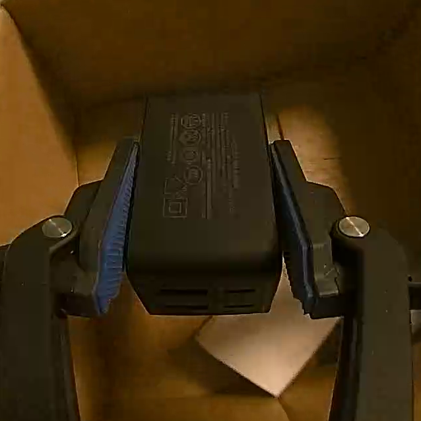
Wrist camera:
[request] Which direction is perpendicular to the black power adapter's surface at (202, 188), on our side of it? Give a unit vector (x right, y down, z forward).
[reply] x=-0.03, y=-0.42, z=-0.91
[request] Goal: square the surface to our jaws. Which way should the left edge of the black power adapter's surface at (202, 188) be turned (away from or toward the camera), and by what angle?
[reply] turn it toward the camera by 4°
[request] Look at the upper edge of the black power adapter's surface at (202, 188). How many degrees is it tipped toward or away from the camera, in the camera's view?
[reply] away from the camera by 28°
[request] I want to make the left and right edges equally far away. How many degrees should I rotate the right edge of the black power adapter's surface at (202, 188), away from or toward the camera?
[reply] turn it away from the camera by 3°
